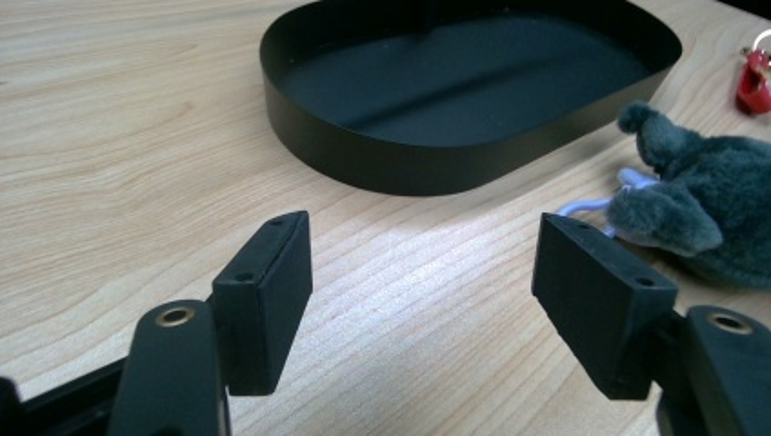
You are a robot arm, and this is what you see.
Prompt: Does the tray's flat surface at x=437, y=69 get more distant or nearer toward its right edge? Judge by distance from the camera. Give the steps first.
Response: Normal (right, down, forward): (0.12, -0.63, -0.76)
Result: More distant.

